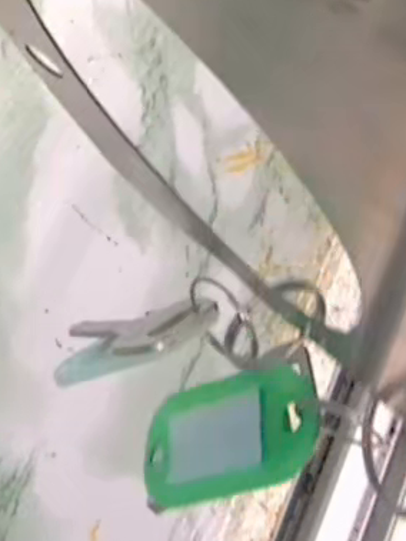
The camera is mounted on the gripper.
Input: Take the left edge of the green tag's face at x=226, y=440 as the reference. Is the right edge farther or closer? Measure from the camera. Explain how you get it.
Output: Normal (right, down, forward): x=0.26, y=0.06, z=-0.96
Result: farther
